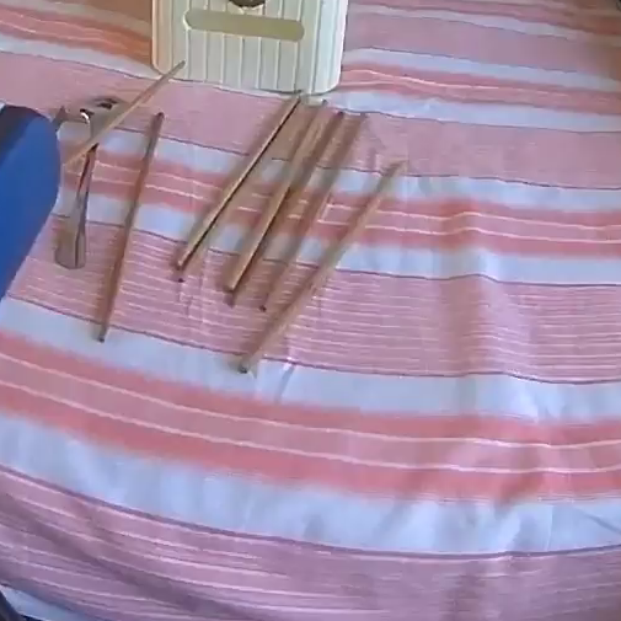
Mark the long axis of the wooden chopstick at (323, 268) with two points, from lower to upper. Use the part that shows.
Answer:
(240, 370) and (403, 162)
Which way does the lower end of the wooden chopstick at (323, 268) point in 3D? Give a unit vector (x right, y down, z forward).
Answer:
x=-0.44, y=0.60, z=-0.67
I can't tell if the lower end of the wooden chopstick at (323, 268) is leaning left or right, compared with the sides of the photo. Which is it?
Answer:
Left
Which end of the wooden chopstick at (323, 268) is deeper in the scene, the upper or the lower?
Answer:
Upper
